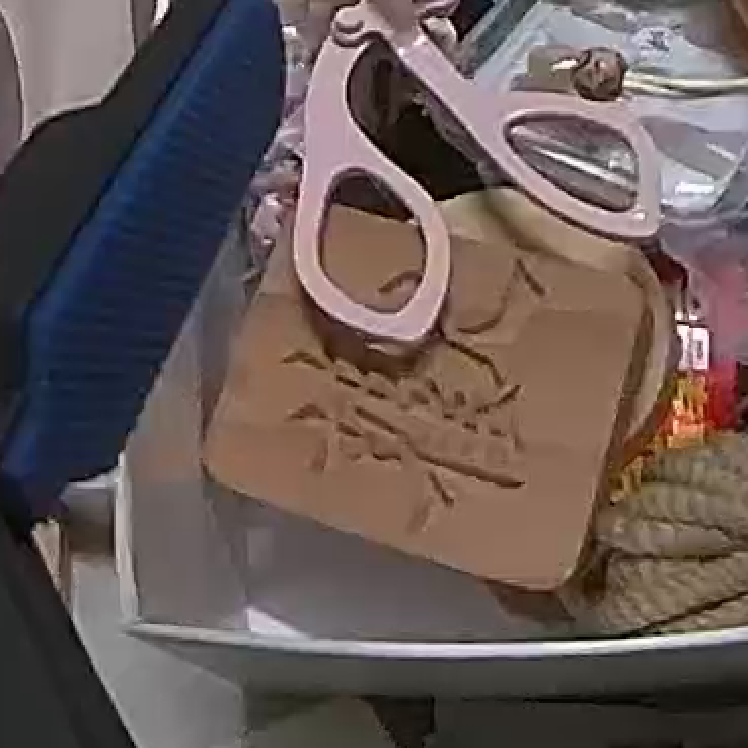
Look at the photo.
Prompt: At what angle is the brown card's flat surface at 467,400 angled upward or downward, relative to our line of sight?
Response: 10° up

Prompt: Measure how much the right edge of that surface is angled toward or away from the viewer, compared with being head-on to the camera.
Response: 15° toward

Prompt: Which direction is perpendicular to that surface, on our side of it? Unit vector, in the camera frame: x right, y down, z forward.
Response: (-0.32, -0.19, -0.93)

